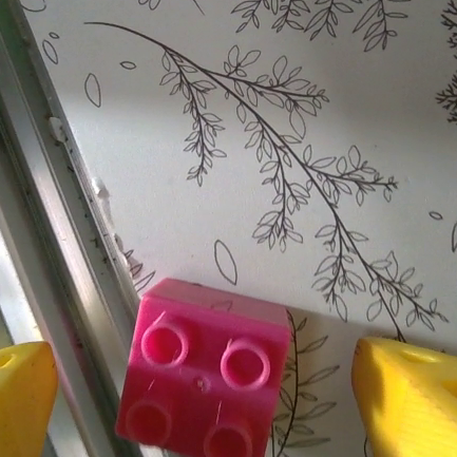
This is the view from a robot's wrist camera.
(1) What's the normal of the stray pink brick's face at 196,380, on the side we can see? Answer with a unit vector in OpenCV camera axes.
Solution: x=-0.05, y=-0.03, z=-1.00
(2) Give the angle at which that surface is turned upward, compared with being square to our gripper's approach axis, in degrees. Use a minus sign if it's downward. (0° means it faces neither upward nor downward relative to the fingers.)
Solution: 30
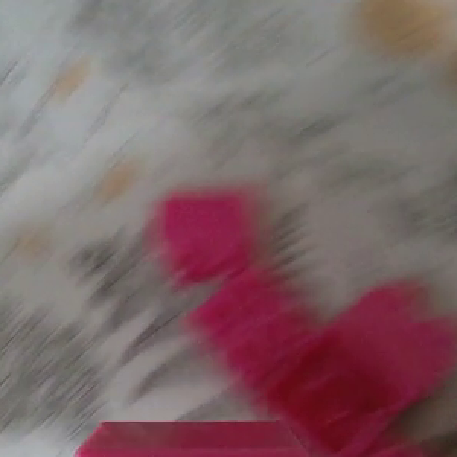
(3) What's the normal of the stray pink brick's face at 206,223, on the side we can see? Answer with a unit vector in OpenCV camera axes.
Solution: x=-0.16, y=-0.38, z=-0.91
